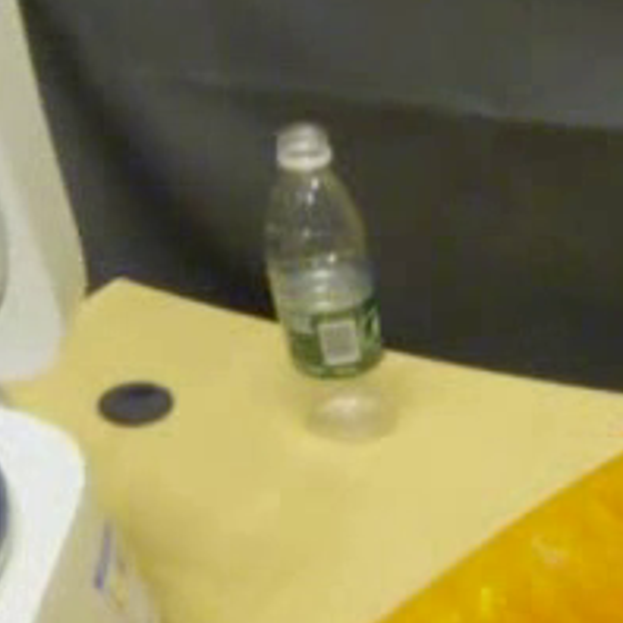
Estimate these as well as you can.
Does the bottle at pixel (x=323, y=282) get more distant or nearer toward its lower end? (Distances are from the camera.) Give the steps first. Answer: Ends: lower (x=359, y=438); upper (x=297, y=124)
Axis, upper to lower (right, down, forward): (0.15, 0.91, 0.40)
Result: more distant
